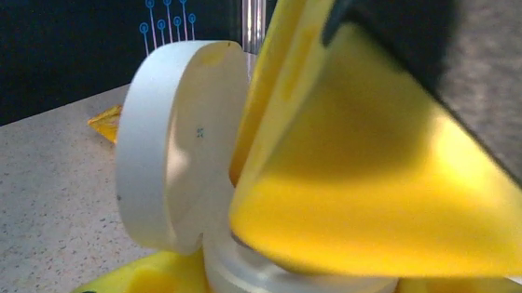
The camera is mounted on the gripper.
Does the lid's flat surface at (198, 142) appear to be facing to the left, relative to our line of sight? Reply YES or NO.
NO
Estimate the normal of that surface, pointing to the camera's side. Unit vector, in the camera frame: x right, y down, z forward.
(0.98, 0.05, -0.20)
